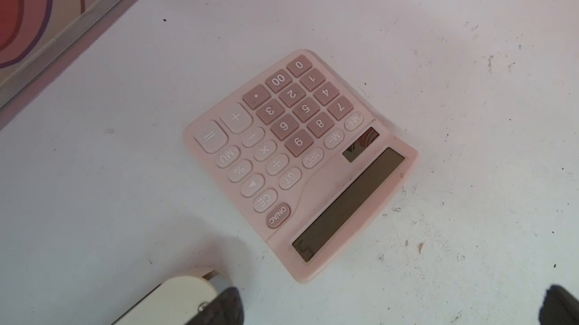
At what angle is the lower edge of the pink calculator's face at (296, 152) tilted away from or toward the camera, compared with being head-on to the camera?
toward by 22 deg
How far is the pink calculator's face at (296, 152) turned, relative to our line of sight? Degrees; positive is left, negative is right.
8
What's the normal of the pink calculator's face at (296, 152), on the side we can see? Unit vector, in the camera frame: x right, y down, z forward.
(-0.15, -0.34, -0.93)
